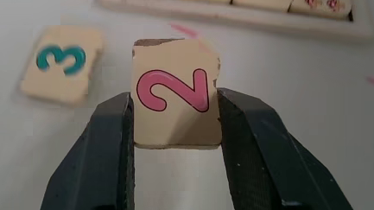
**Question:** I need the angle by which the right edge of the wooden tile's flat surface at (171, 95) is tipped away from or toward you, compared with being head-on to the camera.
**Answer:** 4° away.

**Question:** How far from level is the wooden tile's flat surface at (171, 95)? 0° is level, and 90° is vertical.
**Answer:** 11°.

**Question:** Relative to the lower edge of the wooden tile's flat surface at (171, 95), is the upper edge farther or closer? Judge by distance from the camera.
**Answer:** Farther.

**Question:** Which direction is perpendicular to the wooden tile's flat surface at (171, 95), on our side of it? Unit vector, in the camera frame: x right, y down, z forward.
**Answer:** x=0.11, y=-0.29, z=-0.95

